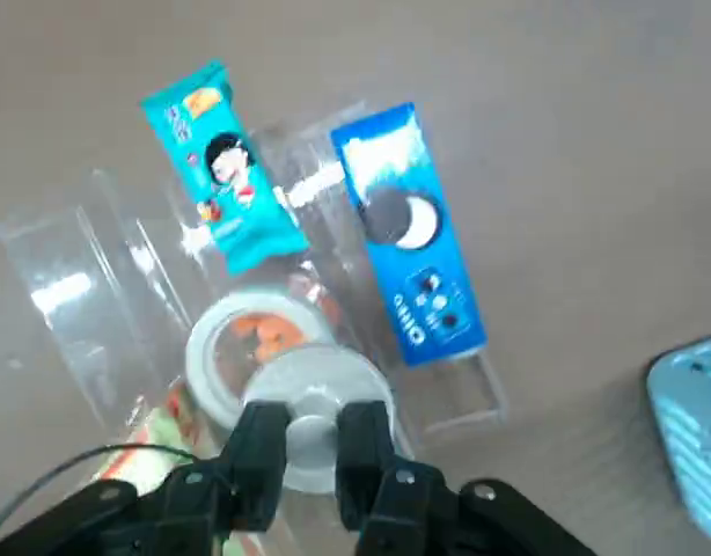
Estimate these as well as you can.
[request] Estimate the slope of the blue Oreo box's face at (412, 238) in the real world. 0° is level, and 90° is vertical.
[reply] 1 degree.
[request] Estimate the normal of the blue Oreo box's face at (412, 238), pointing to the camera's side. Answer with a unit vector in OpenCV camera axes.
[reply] x=-0.04, y=0.10, z=-0.99
